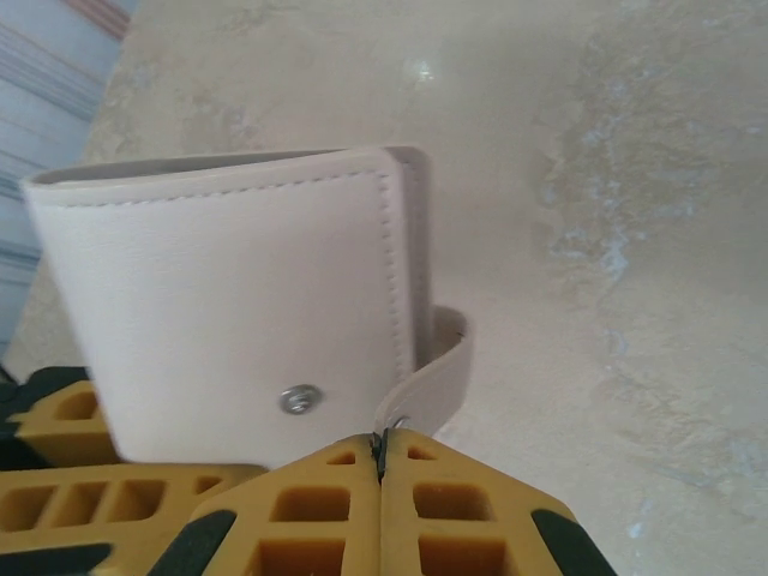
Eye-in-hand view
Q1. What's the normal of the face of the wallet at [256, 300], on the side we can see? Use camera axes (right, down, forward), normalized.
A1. [0.06, 0.48, -0.87]

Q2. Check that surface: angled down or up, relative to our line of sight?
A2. Down.

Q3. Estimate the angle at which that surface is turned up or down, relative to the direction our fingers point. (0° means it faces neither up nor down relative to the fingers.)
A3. Down by 2°.

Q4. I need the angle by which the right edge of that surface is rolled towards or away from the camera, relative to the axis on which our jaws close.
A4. Away by 4°.

